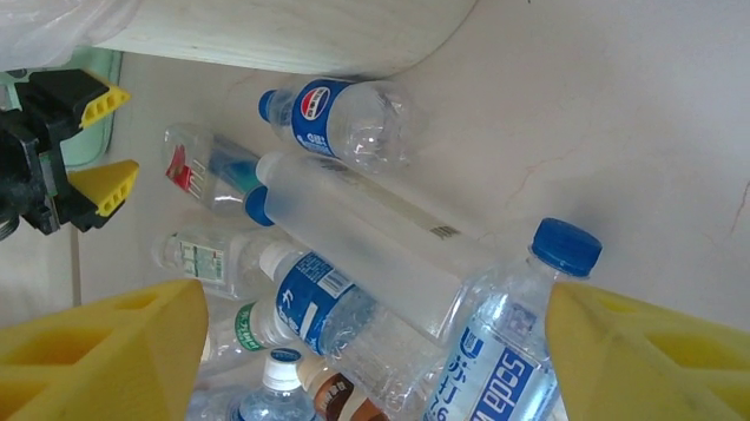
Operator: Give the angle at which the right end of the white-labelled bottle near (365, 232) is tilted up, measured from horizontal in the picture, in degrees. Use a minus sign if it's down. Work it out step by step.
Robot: Ends: right (476, 307); left (260, 161)
Result: -34
